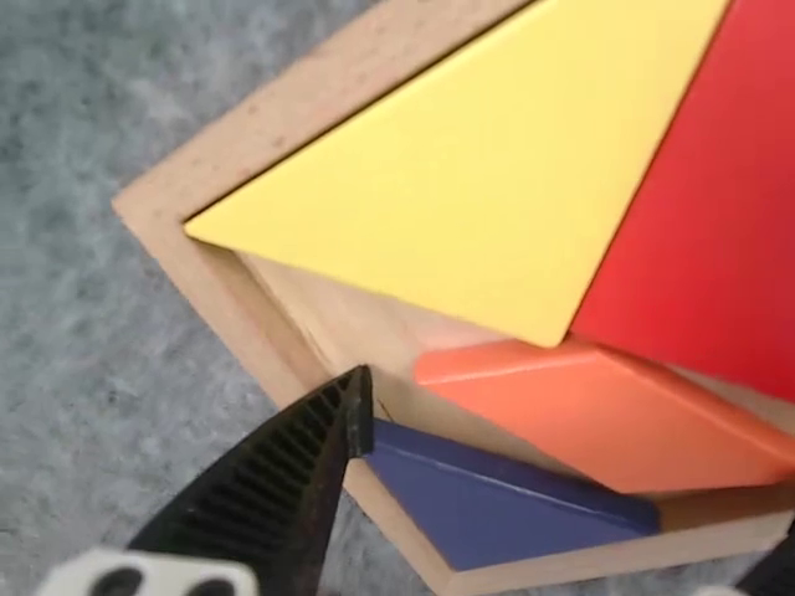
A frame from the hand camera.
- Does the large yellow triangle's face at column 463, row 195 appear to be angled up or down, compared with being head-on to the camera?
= Down
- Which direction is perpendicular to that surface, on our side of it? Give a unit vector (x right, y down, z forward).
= [-0.23, 0.51, -0.83]
